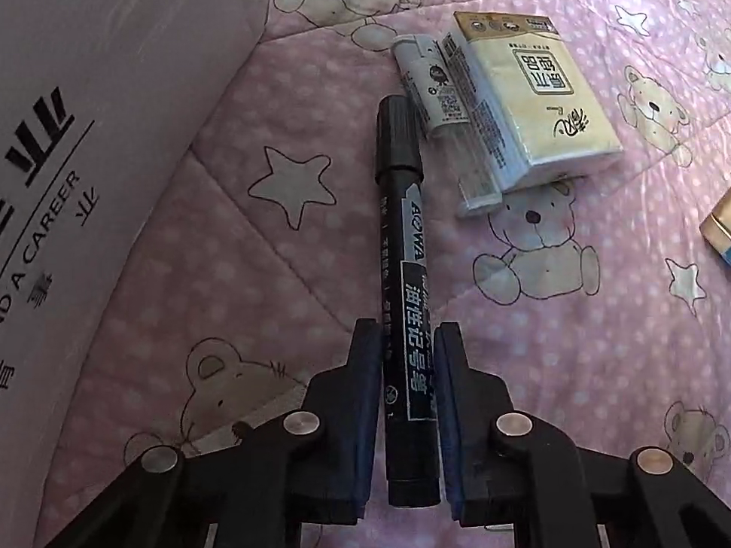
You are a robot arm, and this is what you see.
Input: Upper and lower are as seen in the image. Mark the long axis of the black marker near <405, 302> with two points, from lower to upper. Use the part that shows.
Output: <416, 507> and <395, 95>
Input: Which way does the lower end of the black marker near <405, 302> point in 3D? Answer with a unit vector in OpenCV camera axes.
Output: (0.00, 0.88, -0.47)
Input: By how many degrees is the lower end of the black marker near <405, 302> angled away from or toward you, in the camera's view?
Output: 30° toward.
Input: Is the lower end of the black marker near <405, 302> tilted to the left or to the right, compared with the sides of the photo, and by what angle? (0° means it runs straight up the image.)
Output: 3° right.
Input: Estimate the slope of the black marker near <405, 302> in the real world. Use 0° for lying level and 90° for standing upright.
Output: 11°.
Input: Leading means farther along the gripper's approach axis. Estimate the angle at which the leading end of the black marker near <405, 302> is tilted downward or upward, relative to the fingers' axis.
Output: 40° up.
